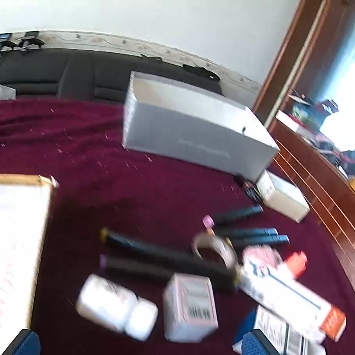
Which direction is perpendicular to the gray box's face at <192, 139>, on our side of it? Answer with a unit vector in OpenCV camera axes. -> x=0.11, y=0.68, z=-0.72
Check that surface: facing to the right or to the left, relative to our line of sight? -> Right
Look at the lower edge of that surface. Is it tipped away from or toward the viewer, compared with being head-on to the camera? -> Away
